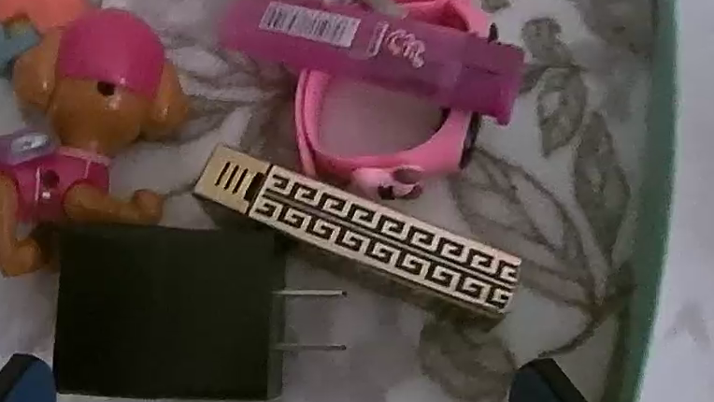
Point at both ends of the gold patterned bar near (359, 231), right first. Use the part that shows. (515, 296) and (203, 166)
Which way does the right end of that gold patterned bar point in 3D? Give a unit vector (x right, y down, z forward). (0.92, 0.37, -0.13)
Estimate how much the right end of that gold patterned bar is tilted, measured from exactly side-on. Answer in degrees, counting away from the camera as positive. -6
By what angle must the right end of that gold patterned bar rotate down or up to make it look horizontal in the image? turn it up by 23 degrees
